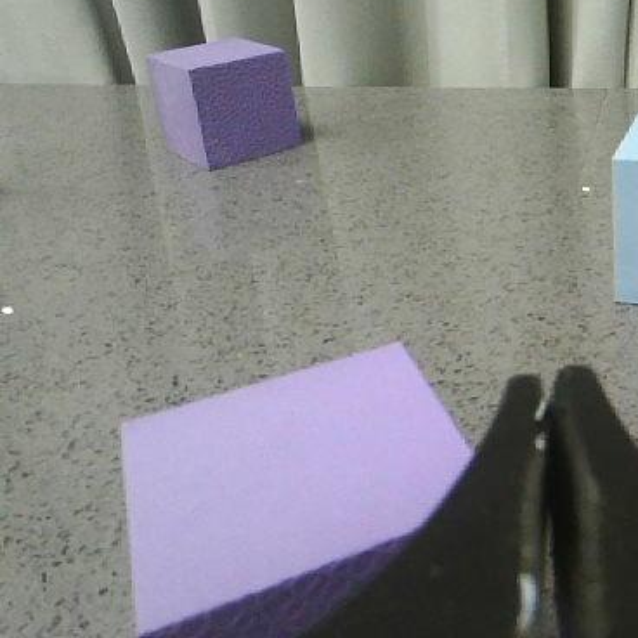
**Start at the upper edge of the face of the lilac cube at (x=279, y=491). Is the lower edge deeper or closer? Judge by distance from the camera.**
closer

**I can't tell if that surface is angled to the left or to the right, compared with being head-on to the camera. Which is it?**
left

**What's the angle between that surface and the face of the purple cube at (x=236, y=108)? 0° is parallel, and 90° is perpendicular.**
88°

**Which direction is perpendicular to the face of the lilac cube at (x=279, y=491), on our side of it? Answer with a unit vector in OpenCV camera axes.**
x=-0.15, y=-0.86, z=-0.49

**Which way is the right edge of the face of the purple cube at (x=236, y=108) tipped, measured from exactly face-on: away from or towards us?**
away

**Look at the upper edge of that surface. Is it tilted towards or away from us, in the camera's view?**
towards

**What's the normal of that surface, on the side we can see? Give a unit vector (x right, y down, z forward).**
x=0.53, y=0.33, z=-0.79

